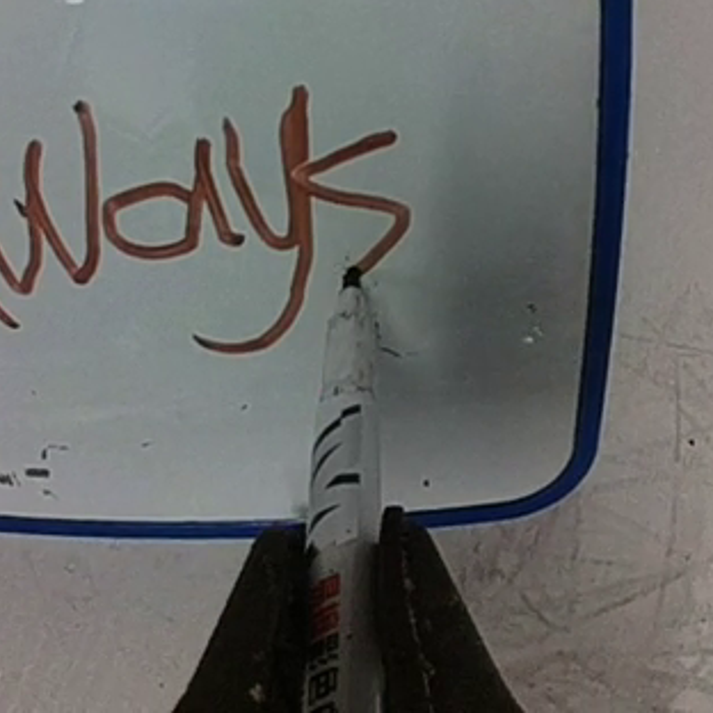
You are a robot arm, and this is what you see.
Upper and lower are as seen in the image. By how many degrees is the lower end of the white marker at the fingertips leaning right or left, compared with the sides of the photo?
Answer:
left by 3°
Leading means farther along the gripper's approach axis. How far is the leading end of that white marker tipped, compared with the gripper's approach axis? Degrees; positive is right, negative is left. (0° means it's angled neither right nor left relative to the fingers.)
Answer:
2
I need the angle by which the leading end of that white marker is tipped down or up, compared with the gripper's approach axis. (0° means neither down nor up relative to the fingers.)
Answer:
down by 6°
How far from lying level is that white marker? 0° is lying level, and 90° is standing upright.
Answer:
34°
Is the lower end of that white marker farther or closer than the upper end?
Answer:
closer
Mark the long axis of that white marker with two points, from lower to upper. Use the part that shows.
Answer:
(x=334, y=712) and (x=355, y=268)
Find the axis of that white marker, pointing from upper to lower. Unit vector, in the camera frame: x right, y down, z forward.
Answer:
(-0.02, 0.56, -0.83)
